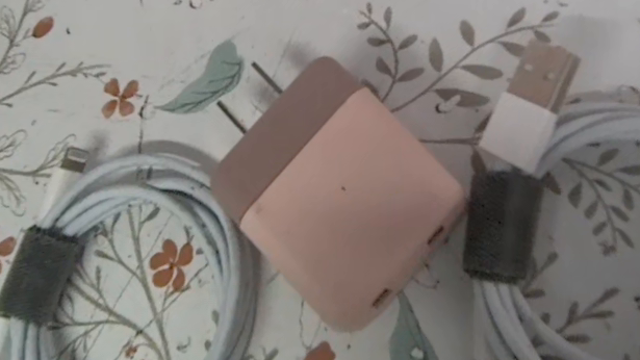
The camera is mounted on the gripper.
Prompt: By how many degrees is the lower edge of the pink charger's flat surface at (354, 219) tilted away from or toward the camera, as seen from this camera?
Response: 3 deg toward the camera

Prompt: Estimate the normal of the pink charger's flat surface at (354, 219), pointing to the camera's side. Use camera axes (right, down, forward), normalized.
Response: [-0.08, -0.10, -0.99]

